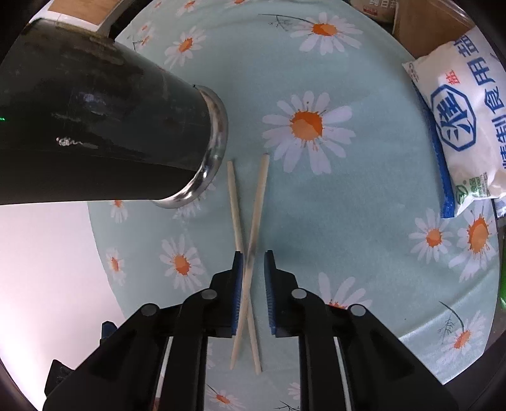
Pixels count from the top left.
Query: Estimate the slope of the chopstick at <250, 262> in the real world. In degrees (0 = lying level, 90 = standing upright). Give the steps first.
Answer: Ends: lower <233, 369>; upper <265, 154>
Axis, upper to lower (right, down, forward): (-0.14, 0.99, 0.08)
Up: (-0.39, 0.03, -0.92)
Result: 1°
